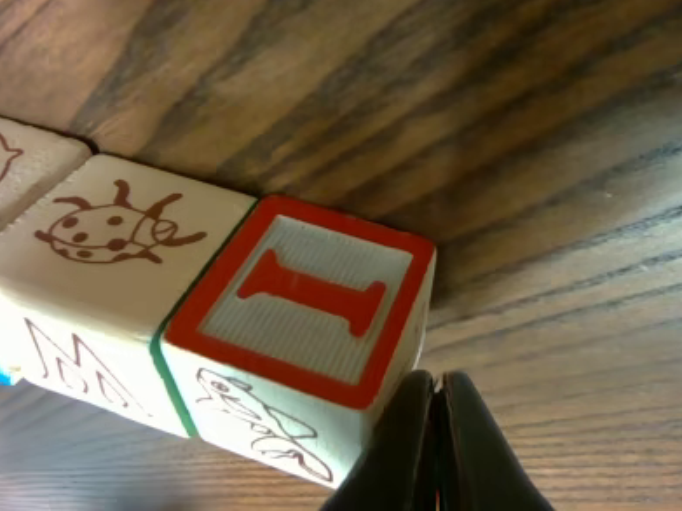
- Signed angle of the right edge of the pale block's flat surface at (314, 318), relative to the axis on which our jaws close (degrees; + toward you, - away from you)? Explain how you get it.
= Normal (right, down, forward): (0.01, -0.59, -0.81)
Line between the fingertips: (0.99, 0.02, -0.17)
Result: -8
